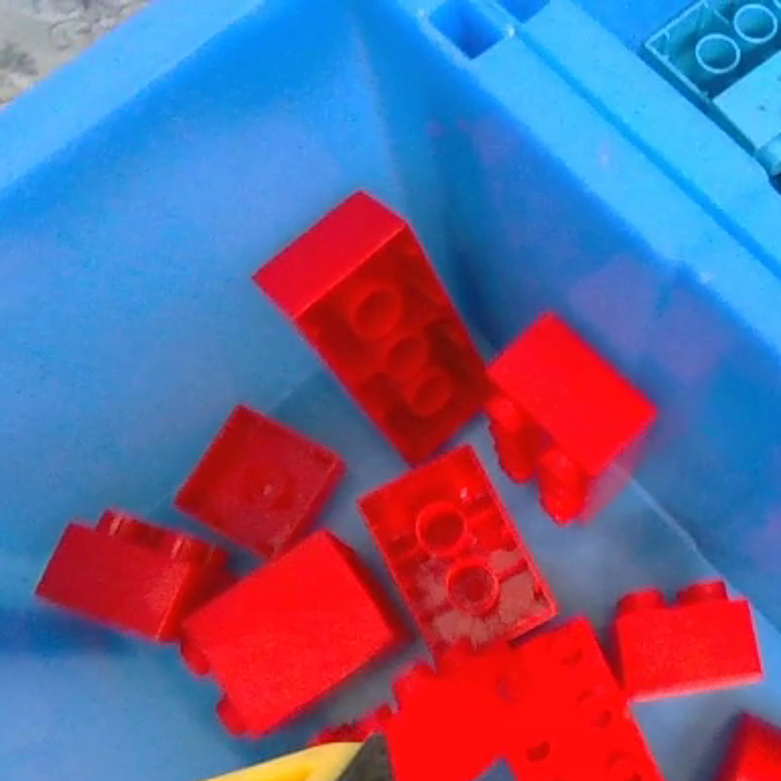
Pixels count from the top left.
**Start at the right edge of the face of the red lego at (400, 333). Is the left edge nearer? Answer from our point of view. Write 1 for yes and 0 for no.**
1

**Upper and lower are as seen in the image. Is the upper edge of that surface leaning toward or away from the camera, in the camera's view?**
Toward the camera

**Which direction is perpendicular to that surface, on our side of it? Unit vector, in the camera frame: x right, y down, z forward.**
(0.50, 0.56, -0.66)

